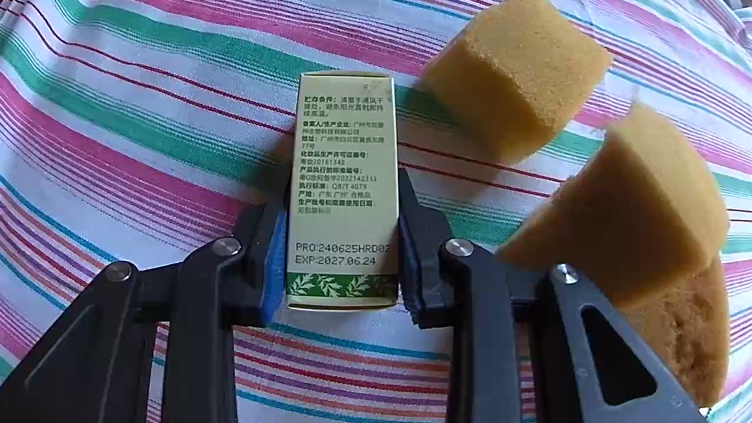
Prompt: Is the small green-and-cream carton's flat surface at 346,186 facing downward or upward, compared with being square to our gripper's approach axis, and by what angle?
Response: 43 deg up.

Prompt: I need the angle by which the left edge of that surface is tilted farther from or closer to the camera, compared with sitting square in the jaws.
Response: 1 deg farther.

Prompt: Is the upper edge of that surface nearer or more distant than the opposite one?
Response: More distant.

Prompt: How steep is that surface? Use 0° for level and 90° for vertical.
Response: 5 deg.

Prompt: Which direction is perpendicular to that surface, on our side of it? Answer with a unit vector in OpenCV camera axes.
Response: [0.08, -0.13, -0.99]

